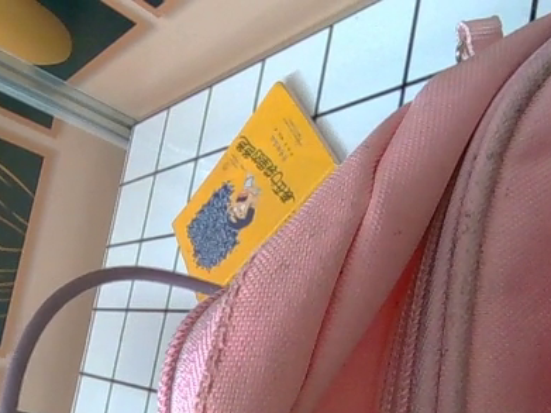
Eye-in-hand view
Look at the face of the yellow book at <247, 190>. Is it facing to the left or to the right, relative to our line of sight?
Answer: left
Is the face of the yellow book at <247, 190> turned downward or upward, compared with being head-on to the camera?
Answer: up
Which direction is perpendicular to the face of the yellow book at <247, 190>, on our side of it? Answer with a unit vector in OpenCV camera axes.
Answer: (-0.69, -0.32, -0.65)
